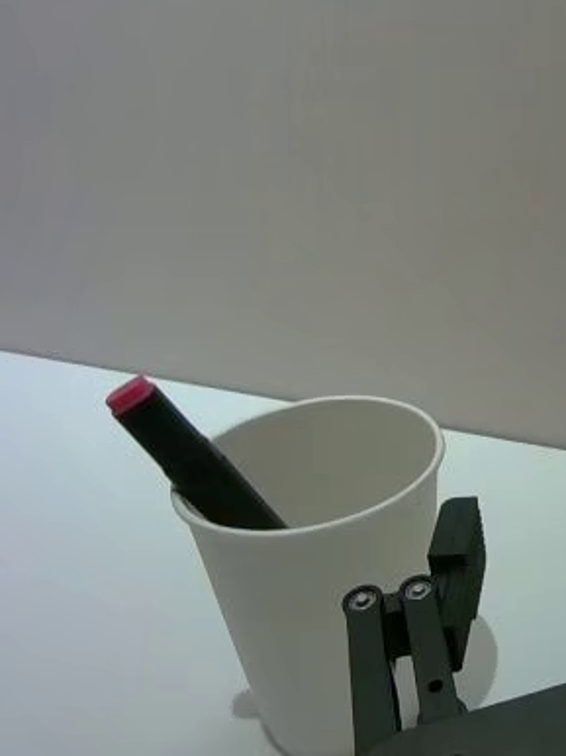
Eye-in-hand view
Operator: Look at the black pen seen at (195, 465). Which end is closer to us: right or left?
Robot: left
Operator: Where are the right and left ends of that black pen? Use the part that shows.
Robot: (271, 539) and (116, 389)
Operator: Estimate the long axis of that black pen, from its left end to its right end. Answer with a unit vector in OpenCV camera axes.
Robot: x=0.62, y=0.74, z=0.25
